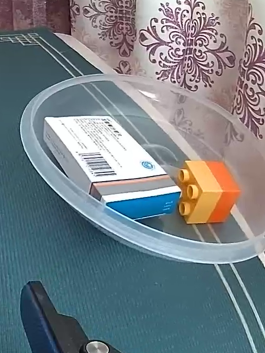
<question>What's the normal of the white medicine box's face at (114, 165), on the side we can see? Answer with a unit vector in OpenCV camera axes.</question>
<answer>[0.32, -0.78, -0.53]</answer>
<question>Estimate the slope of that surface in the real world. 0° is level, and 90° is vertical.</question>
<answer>5 deg</answer>
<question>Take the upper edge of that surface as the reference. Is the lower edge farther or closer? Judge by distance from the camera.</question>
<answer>closer</answer>
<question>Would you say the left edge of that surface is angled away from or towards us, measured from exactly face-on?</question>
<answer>towards</answer>
